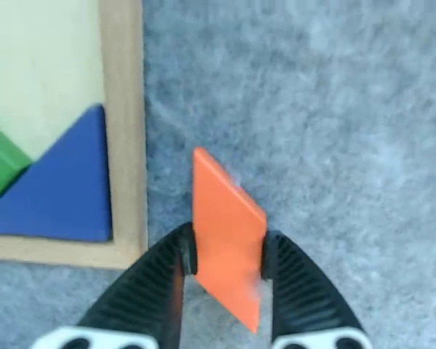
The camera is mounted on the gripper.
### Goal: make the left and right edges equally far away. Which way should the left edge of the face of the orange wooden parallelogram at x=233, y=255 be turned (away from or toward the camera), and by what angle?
Turn it toward the camera by 6°

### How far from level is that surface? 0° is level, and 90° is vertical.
3°

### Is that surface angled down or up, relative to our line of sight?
Down

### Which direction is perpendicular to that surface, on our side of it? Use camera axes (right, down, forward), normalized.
(-0.13, 0.34, -0.93)

